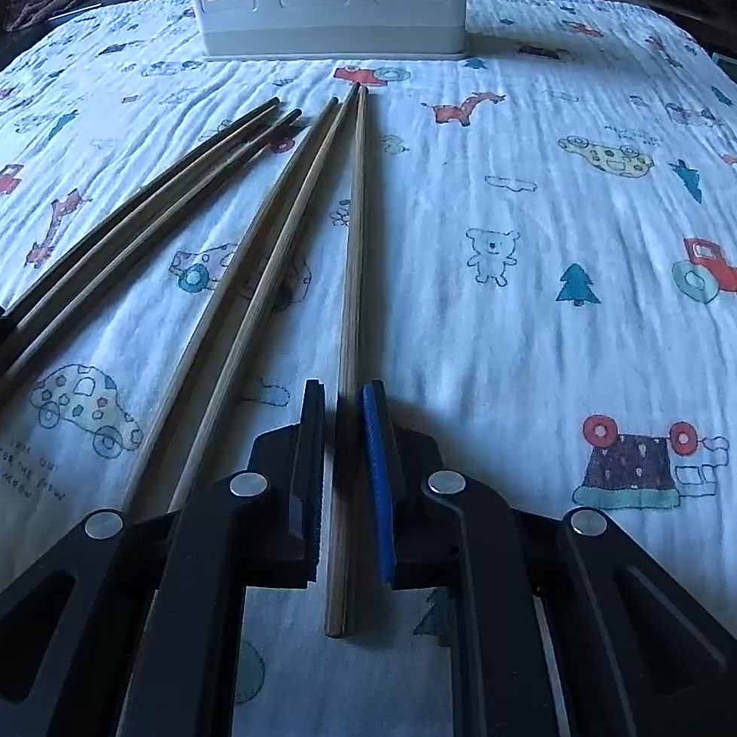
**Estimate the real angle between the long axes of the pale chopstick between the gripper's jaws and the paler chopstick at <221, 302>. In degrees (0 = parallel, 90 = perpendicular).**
12 degrees

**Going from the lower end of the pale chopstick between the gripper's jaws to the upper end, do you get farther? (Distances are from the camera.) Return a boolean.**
true

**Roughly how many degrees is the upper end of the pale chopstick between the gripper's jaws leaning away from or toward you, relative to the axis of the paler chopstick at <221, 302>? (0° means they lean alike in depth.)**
0 degrees

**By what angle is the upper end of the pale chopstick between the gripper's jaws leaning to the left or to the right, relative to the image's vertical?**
right by 3 degrees

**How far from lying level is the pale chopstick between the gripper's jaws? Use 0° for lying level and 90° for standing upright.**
2 degrees

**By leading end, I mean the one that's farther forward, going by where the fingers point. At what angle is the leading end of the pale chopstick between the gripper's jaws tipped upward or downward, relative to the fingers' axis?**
up by 37 degrees

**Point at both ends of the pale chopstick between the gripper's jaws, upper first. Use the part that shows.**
<361, 88> and <333, 637>

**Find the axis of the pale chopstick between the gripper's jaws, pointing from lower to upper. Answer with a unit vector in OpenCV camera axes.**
x=0.02, y=-0.89, z=0.46

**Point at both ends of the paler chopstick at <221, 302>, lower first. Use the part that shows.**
<122, 511> and <334, 99>

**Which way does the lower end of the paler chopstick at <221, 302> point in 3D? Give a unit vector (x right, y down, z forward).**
x=-0.23, y=0.85, z=-0.48

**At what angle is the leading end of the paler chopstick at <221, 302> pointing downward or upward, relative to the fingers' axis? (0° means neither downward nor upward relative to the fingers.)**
up by 36 degrees

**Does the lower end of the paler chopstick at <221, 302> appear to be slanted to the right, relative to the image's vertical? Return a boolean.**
false

